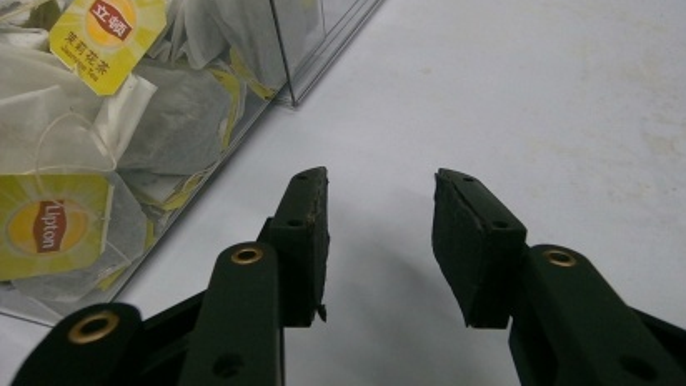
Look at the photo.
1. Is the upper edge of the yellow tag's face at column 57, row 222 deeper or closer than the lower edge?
closer
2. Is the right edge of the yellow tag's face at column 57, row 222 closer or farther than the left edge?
farther
